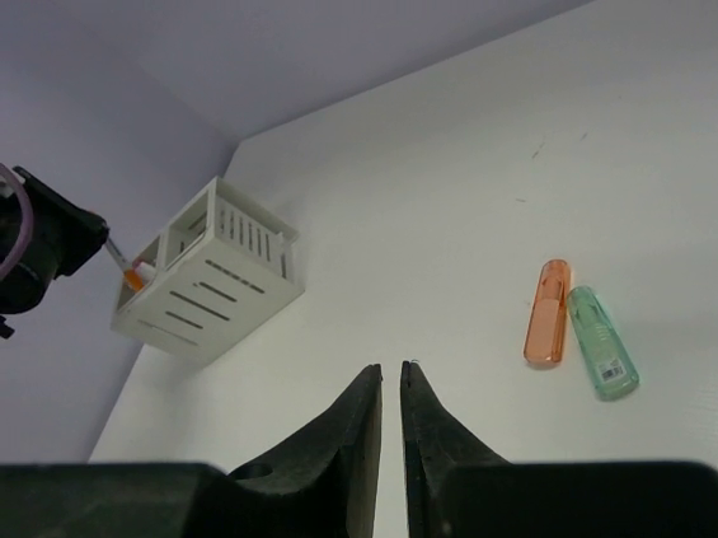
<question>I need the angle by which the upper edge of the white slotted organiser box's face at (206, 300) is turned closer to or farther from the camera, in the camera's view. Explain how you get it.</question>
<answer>Normal (right, down, forward): x=0.13, y=0.68, z=-0.72
Result: 47° closer to the camera.</answer>
